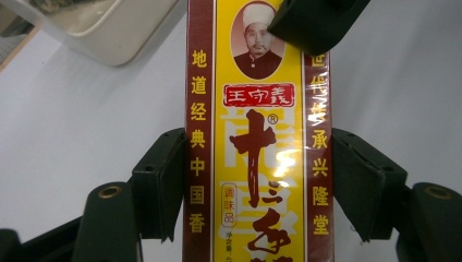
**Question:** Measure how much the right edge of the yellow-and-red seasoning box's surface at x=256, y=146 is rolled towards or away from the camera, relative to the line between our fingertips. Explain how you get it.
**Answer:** Normal (right, down, forward): x=-0.05, y=-0.07, z=-1.00
Line between the fingertips: x=1.00, y=0.00, z=0.00
Result: towards by 3°

